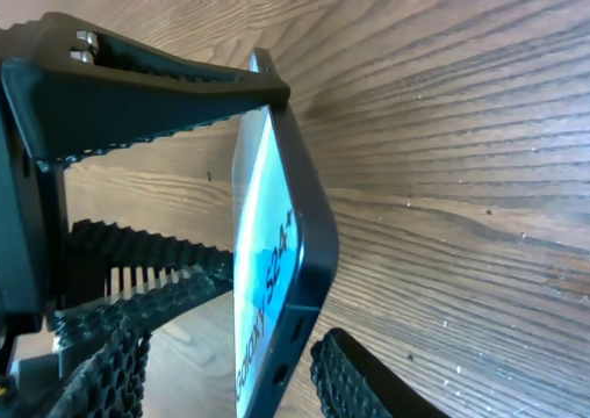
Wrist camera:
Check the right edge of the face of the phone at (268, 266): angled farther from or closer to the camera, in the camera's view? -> closer
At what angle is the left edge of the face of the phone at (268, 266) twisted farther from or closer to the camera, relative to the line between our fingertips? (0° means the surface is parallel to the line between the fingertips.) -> farther by 80°
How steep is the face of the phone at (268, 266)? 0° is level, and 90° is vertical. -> 34°
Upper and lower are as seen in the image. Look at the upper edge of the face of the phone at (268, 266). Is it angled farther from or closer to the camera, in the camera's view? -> farther
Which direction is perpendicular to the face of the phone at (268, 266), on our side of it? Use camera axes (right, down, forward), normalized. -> (-0.96, -0.12, -0.26)
